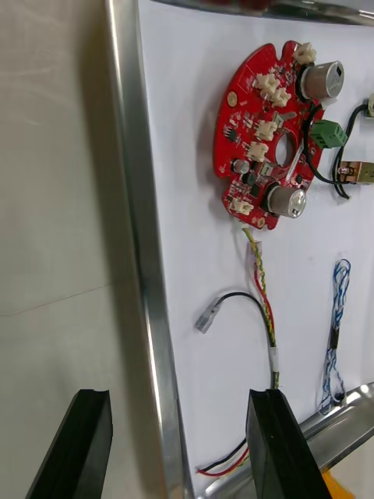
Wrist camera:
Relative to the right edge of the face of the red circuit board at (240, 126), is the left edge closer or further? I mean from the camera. closer
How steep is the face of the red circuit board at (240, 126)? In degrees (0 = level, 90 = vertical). 2°
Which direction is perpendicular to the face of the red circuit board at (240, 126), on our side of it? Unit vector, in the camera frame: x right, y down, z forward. (0.53, 0.23, -0.82)
